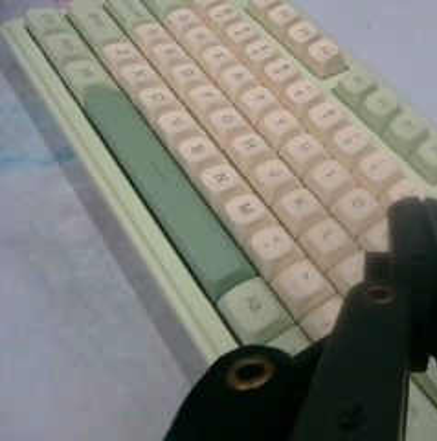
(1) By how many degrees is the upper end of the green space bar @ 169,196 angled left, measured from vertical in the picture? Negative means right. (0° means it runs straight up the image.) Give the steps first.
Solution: Ends: upper 93,86; lower 233,290
Result: 35
